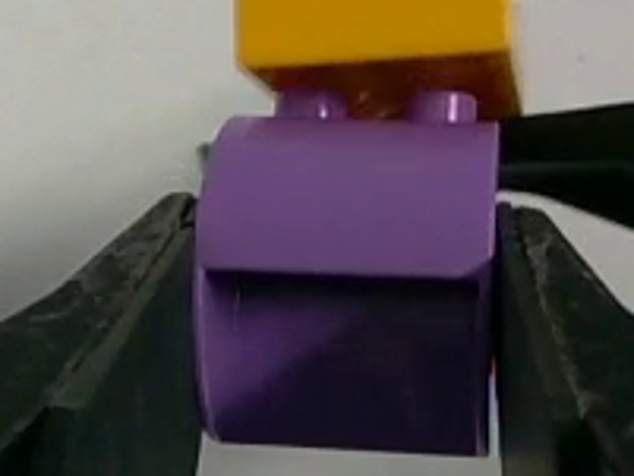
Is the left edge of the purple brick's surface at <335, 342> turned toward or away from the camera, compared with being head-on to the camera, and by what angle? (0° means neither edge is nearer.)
away from the camera by 10 deg
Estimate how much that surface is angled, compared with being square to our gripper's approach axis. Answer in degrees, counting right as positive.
-8
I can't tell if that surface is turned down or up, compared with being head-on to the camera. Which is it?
down
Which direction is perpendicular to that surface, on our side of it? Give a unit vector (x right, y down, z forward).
(-0.18, 0.33, -0.93)
